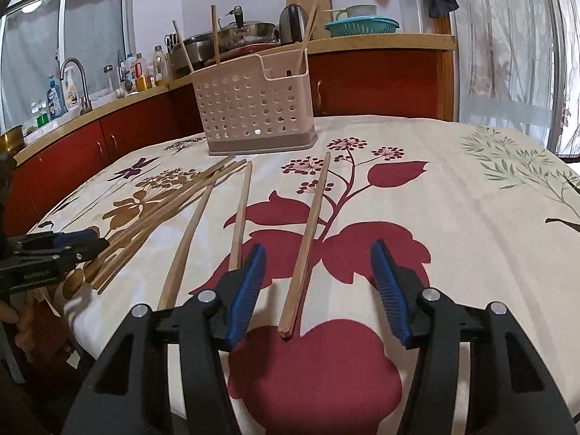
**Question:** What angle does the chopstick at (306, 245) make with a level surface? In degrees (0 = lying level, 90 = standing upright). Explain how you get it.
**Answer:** Ends: upper (329, 152); lower (283, 338)
Axis, lower to upper (right, down, forward): [0.22, -0.58, 0.78]
Up: [-0.17, -0.80, -0.57]
Result: 1°.

